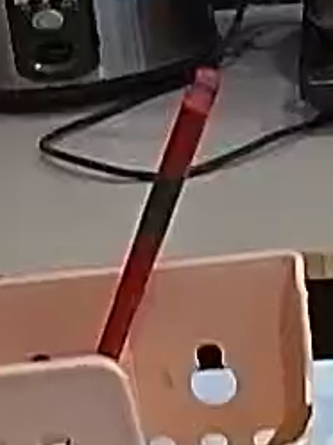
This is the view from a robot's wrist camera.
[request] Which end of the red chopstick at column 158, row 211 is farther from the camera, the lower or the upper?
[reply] the lower end
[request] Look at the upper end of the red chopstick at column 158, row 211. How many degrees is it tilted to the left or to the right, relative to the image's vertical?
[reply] to the right by 20 deg
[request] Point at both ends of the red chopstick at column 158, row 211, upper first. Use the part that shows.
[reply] column 211, row 65 and column 107, row 357
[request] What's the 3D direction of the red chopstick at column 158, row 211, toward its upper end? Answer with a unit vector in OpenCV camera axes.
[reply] [0.31, -0.87, -0.37]
